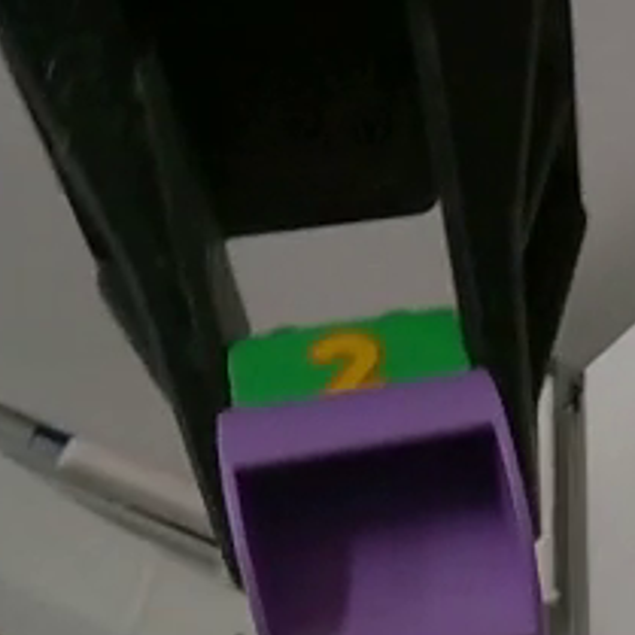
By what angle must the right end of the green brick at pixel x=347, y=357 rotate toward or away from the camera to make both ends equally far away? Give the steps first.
Ends: right x=464, y=337; left x=226, y=377
Axis, left to right (right, down, forward): [0.98, -0.19, 0.00]
Result: turn it toward the camera by 1 degree
